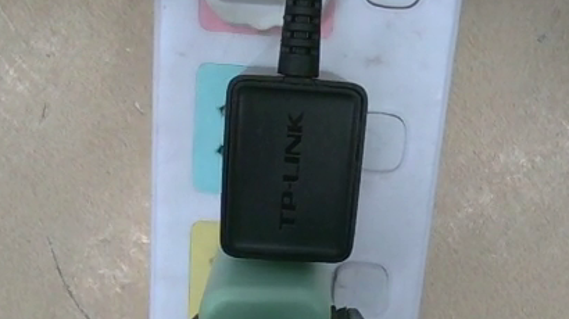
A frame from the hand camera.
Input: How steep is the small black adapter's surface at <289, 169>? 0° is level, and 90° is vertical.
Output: 2 degrees
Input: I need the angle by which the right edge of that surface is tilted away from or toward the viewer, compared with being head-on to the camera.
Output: 0 degrees
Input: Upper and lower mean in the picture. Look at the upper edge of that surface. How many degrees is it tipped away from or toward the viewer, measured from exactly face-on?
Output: toward by 9 degrees
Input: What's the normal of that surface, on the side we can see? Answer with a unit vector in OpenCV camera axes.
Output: x=-0.01, y=0.14, z=-0.99
